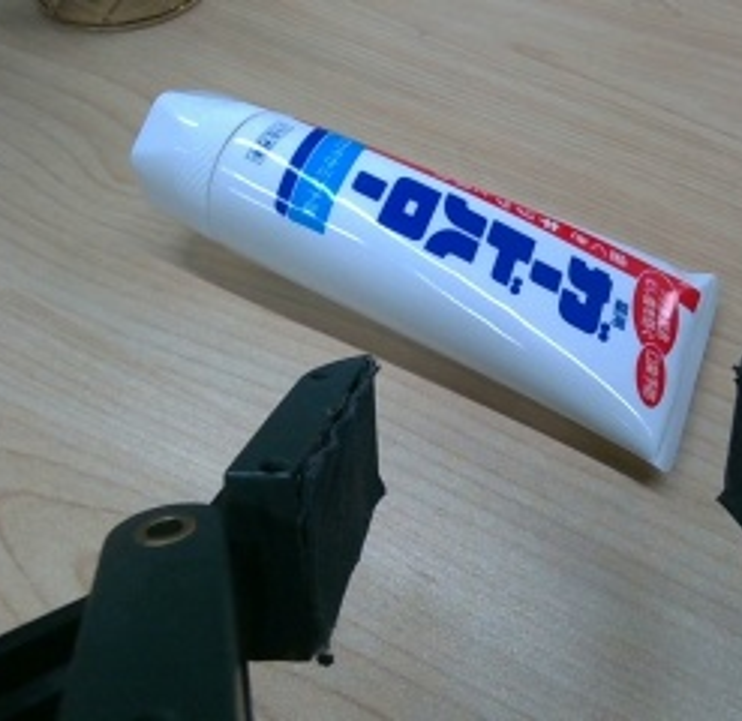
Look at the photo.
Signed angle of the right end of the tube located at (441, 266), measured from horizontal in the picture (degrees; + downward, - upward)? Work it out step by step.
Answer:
Ends: right (711, 386); left (137, 132)
Result: 24
